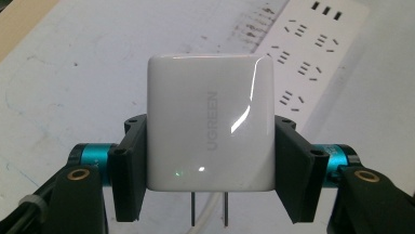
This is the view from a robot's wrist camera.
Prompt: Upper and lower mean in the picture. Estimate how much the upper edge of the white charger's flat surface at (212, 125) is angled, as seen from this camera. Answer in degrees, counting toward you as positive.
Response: -3

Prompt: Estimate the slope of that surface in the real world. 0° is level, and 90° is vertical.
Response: 15°.

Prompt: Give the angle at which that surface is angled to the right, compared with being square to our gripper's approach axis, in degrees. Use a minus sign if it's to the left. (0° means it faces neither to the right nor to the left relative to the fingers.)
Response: -1

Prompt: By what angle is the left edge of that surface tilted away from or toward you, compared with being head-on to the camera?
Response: 6° toward.

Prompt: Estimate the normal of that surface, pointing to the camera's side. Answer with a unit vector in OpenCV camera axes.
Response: x=0.08, y=-0.08, z=-0.99

